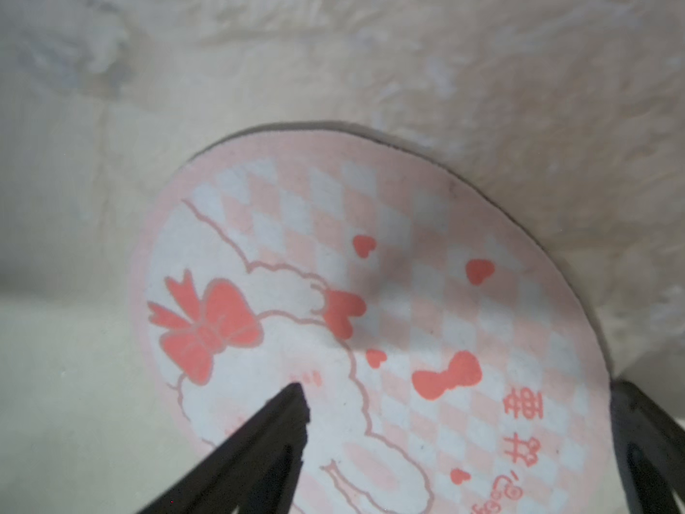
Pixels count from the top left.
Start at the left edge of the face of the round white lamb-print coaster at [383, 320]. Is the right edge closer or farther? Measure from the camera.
closer
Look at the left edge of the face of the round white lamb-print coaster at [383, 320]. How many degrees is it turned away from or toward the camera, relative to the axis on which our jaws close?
away from the camera by 12 degrees
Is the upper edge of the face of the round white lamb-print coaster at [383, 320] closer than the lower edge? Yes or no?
yes
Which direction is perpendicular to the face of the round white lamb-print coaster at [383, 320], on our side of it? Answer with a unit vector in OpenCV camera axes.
(-0.50, 0.41, -0.76)
